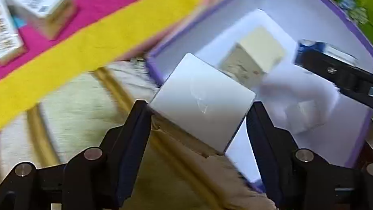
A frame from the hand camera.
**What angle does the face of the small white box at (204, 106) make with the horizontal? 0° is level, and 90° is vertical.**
11 deg.

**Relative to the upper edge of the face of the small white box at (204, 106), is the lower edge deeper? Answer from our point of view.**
Nope.

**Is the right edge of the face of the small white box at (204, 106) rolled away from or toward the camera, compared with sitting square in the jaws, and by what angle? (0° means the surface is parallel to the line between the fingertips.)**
Away from the camera by 4 deg.

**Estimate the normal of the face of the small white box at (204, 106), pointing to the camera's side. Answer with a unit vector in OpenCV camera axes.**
x=0.05, y=-0.25, z=-0.97

